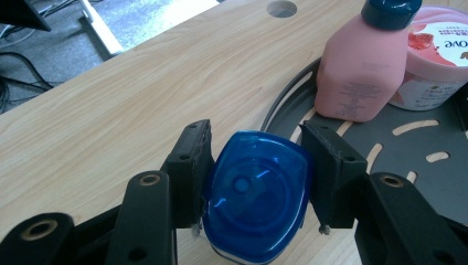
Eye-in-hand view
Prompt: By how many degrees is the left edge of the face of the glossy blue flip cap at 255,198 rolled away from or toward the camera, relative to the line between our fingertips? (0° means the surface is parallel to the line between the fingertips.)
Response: 6 degrees away.

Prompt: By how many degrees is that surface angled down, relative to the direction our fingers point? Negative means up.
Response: -38

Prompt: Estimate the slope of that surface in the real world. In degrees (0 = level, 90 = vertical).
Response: 10 degrees.

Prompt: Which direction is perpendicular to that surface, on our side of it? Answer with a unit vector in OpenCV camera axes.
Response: x=-0.11, y=-0.35, z=-0.93

